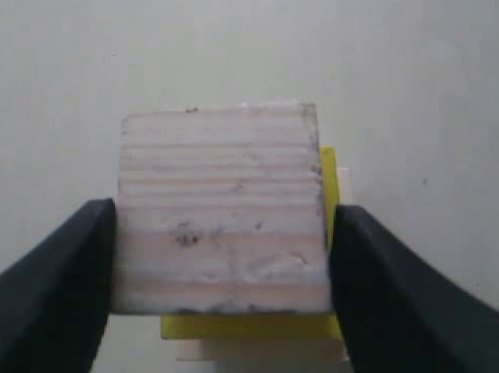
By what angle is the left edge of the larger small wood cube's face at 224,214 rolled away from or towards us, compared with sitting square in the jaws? Away by 10°
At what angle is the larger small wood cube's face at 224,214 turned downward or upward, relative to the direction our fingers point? Up by 41°
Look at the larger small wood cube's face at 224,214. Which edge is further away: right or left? Left
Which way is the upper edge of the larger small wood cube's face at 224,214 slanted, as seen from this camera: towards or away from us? Away
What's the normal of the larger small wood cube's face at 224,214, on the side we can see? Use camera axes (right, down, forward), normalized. (-0.13, -0.19, -0.97)
